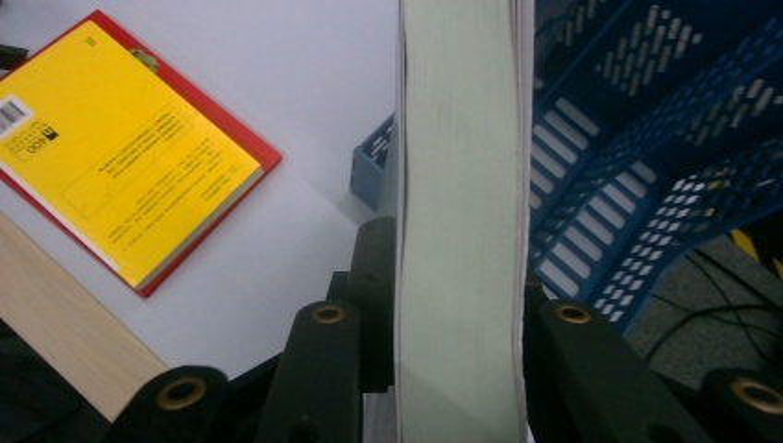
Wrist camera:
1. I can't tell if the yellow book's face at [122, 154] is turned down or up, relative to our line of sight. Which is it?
up
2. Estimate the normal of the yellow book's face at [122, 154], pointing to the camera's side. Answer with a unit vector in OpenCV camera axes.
x=0.12, y=-0.25, z=-0.96
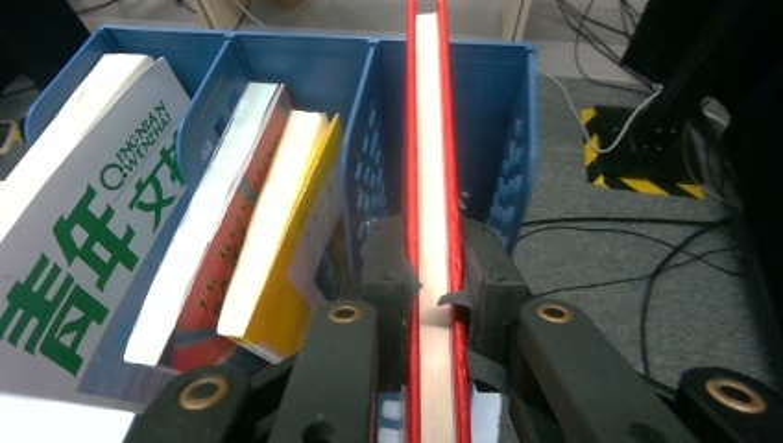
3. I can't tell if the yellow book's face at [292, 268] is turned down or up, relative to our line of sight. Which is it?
down
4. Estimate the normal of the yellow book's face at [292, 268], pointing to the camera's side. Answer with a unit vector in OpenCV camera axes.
x=0.96, y=0.17, z=-0.20
